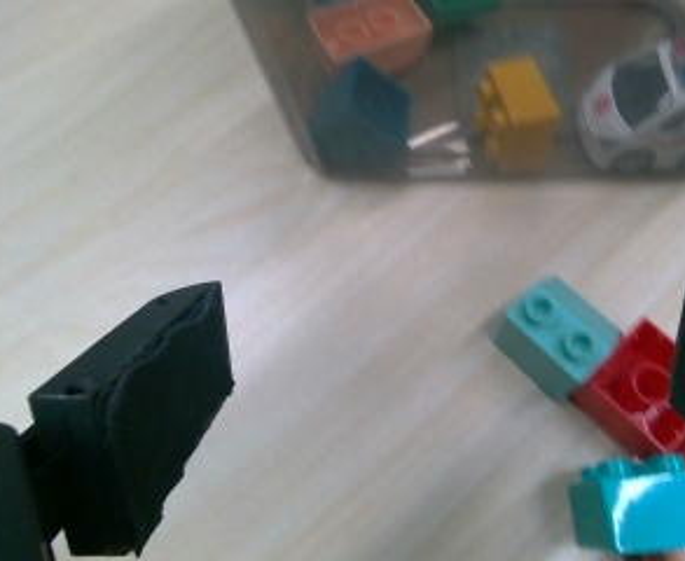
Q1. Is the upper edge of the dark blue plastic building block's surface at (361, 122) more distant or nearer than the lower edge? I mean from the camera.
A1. nearer

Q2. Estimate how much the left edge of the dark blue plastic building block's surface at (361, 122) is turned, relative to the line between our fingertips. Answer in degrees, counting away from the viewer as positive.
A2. -2

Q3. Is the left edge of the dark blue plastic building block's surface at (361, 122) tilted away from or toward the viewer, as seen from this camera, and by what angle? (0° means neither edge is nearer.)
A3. 0°

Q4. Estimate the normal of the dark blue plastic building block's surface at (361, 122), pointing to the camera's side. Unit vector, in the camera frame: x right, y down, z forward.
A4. (0.00, 0.94, -0.33)

